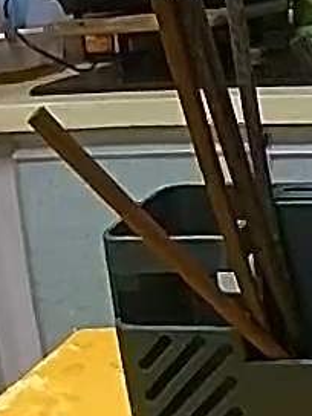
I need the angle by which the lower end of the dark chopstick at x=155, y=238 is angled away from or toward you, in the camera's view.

16° away

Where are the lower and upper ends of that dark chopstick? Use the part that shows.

x=281, y=360 and x=35, y=113

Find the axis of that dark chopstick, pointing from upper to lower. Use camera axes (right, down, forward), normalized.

[0.68, 0.68, 0.25]

